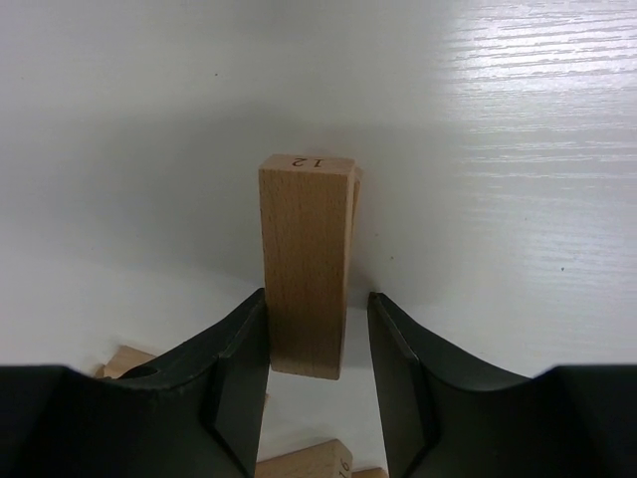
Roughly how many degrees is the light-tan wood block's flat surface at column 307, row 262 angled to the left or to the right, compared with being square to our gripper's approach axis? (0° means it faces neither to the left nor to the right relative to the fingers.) left by 9 degrees
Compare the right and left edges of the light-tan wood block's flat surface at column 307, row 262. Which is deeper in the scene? left
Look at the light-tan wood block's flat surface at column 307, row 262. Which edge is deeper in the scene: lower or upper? lower
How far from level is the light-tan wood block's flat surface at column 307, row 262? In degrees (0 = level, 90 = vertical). 2 degrees
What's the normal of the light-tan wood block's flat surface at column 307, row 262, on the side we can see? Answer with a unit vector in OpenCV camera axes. [-0.15, 0.44, -0.89]
